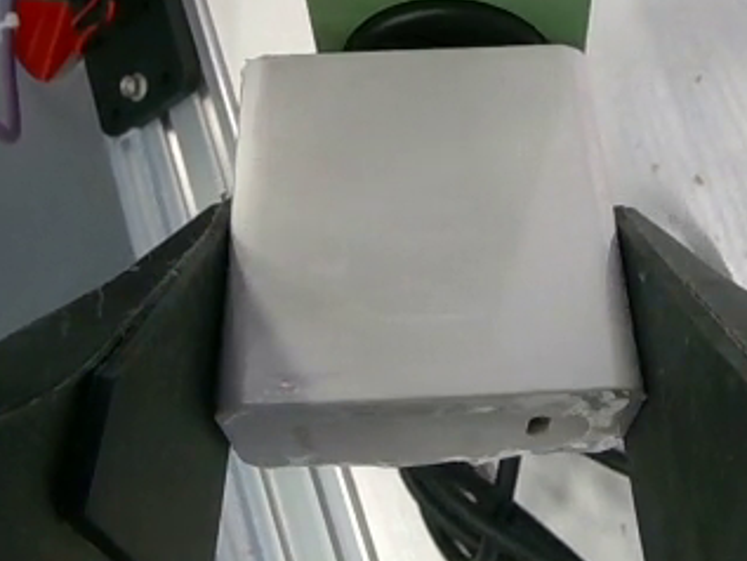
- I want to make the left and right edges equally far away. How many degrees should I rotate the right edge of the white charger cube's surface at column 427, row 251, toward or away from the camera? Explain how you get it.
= Normal (right, down, forward): [-0.09, -0.37, -0.92]
Result: Turn it 2 deg away from the camera
